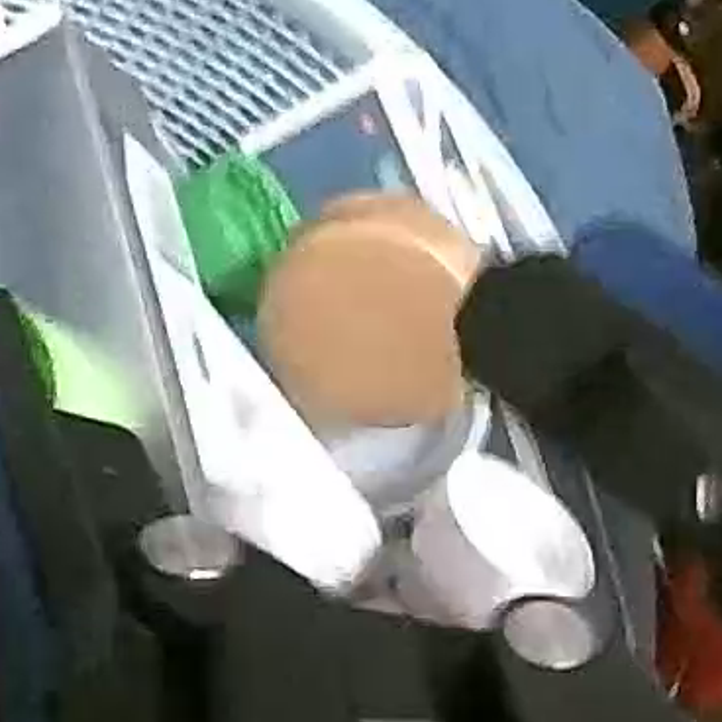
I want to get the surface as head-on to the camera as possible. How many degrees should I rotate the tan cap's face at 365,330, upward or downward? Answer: Turn it upward by 16 degrees
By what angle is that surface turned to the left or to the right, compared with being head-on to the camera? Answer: To the right by 1 degree
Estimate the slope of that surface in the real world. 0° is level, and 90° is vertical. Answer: 52 degrees
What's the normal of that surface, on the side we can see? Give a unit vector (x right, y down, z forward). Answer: (0.01, 0.29, -0.96)
